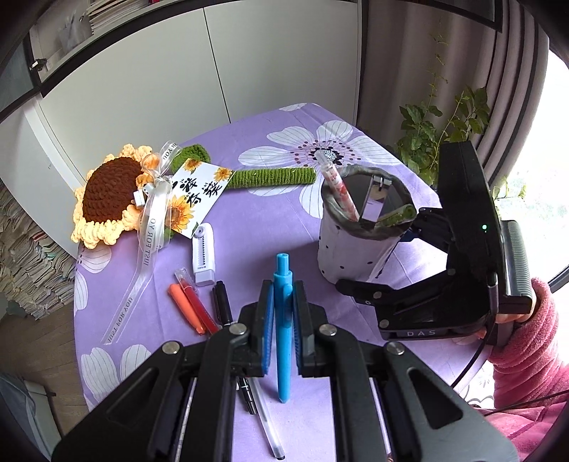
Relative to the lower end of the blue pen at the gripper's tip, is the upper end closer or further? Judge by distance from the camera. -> closer
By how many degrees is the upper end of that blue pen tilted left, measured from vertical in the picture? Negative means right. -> 0
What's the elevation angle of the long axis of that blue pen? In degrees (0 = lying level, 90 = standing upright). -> 49°
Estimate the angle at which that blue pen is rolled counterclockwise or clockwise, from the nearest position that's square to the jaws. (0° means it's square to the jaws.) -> 1° counterclockwise
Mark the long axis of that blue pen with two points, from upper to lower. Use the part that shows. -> column 283, row 253 and column 284, row 403
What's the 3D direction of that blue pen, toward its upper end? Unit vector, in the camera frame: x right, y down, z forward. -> (0.00, -0.97, -0.25)
